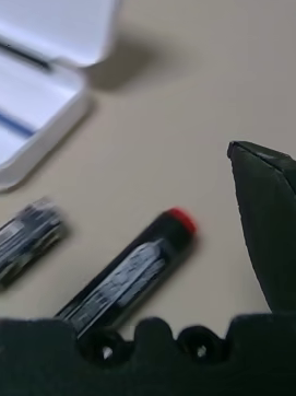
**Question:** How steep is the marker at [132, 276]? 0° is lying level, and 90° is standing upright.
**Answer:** 2 deg

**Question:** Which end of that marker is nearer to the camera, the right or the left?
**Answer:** left

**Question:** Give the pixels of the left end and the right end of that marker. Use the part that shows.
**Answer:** [70, 335] and [192, 219]

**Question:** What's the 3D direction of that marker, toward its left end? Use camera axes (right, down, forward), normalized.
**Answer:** (-0.66, 0.57, -0.49)

